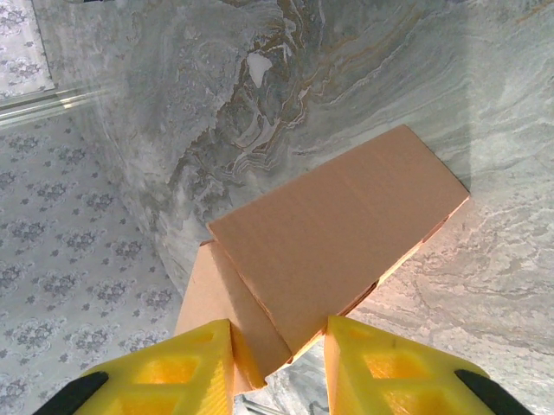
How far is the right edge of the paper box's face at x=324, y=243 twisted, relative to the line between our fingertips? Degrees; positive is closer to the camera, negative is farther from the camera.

-20

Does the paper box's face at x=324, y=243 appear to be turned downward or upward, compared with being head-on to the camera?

Up

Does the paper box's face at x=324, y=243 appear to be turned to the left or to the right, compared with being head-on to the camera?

Right

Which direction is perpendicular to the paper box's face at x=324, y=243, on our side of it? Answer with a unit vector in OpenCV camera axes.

x=0.32, y=-0.46, z=-0.83

